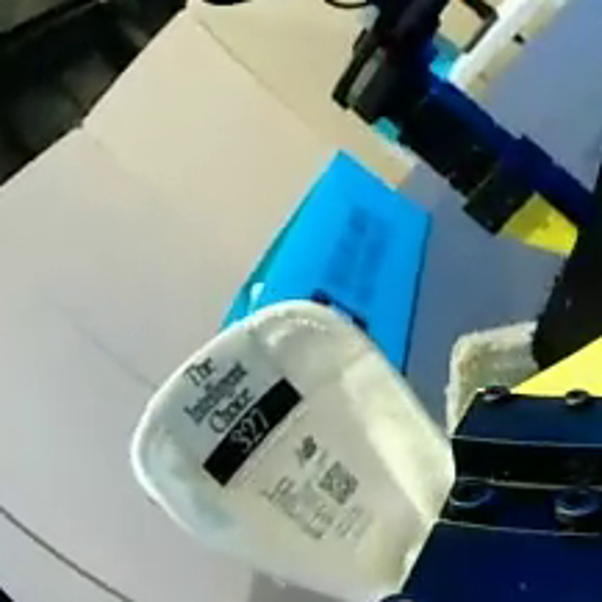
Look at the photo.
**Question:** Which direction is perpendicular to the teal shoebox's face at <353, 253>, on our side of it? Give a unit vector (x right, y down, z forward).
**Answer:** (0.46, -0.57, -0.67)

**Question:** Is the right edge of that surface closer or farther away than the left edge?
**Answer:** farther away

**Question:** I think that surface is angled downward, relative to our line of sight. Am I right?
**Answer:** no

